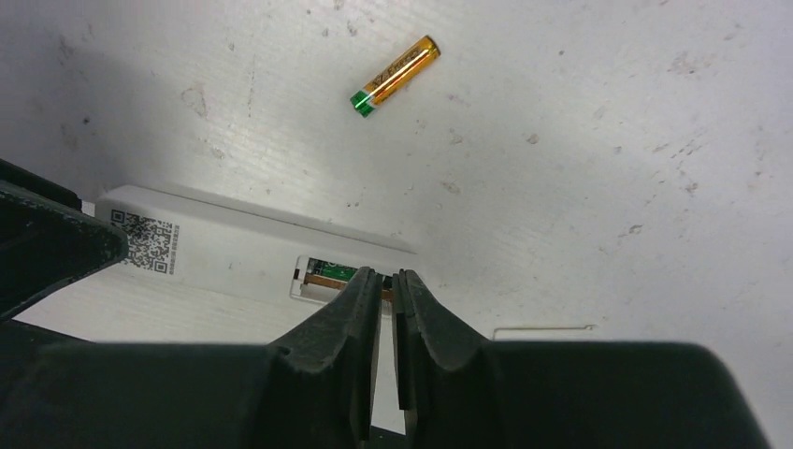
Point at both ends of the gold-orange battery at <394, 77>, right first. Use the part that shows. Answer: <435, 43> and <356, 109>
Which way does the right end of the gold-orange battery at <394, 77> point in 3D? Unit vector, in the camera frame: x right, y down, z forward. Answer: x=0.78, y=-0.61, z=-0.14
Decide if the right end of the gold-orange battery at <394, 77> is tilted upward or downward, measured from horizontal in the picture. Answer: up
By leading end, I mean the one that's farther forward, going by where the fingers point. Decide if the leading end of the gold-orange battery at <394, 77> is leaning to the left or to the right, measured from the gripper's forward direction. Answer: right
